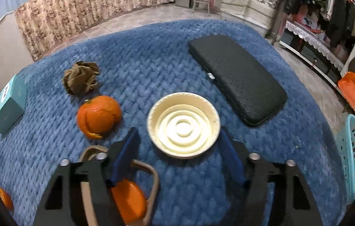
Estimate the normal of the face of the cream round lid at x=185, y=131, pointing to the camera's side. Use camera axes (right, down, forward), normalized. (0.03, -0.51, -0.86)
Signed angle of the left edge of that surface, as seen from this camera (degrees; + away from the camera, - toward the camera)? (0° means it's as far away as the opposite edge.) -5
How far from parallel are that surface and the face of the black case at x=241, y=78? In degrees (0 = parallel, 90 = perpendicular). 4 degrees
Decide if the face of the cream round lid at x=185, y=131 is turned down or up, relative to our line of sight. Up
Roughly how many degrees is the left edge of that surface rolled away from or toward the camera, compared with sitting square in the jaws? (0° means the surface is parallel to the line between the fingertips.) Toward the camera by 1 degree
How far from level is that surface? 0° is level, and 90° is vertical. 2 degrees
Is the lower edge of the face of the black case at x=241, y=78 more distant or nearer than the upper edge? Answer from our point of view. Nearer
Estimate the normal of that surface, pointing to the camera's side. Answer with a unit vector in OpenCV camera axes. (-0.03, -0.47, -0.88)
